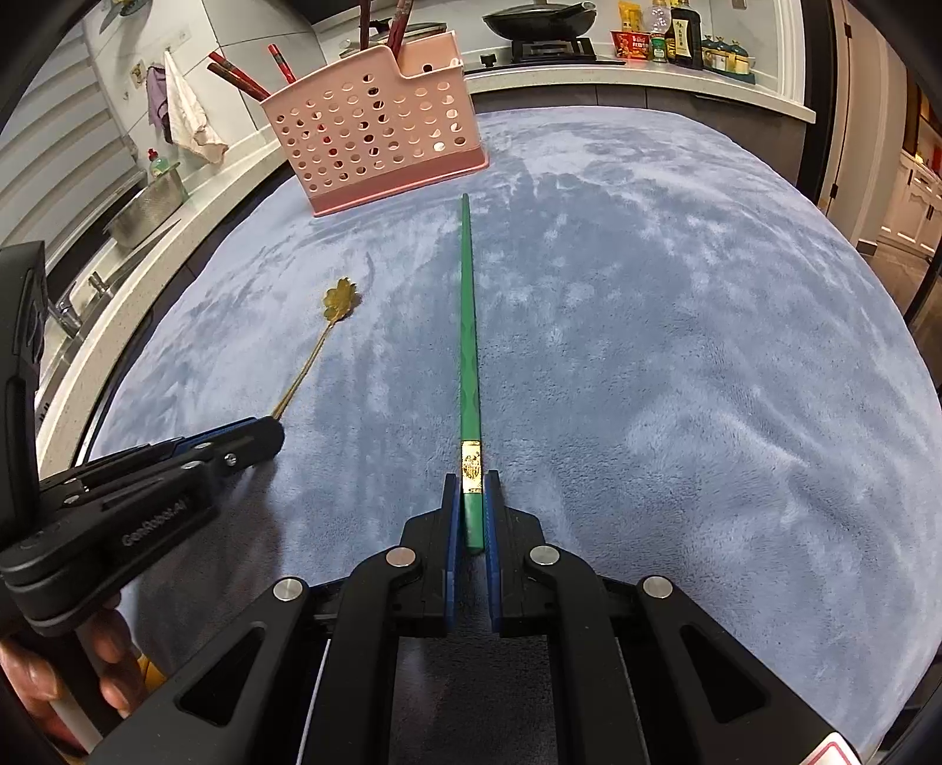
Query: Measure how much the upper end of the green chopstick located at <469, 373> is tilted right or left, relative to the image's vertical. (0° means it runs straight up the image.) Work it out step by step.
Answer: Ends: upper <465, 193>; lower <474, 553>
Result: 1° left.
